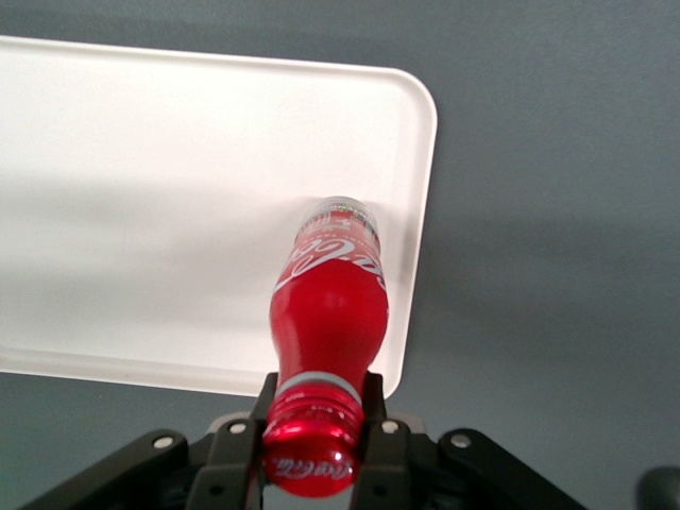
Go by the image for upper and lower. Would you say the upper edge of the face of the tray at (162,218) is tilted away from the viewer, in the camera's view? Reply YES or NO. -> NO
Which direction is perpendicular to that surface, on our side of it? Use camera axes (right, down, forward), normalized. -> [-0.04, 0.34, -0.94]
